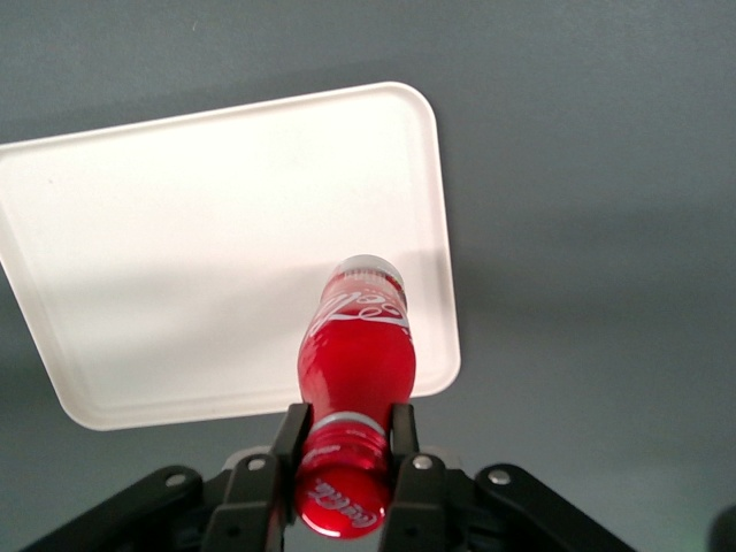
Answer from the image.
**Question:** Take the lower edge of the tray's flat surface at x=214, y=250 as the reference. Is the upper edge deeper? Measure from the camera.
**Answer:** nope

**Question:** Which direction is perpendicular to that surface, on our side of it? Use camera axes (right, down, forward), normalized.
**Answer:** (-0.03, 0.30, -0.95)

